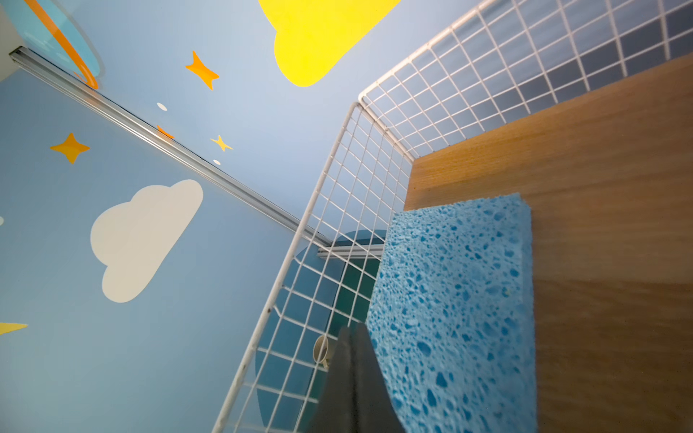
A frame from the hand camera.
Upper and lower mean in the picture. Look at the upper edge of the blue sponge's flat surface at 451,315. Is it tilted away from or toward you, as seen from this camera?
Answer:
away from me
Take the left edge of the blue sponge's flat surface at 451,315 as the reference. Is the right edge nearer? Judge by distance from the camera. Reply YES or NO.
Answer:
YES
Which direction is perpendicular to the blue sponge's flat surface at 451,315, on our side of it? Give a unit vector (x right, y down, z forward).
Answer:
[-0.68, -0.51, -0.53]
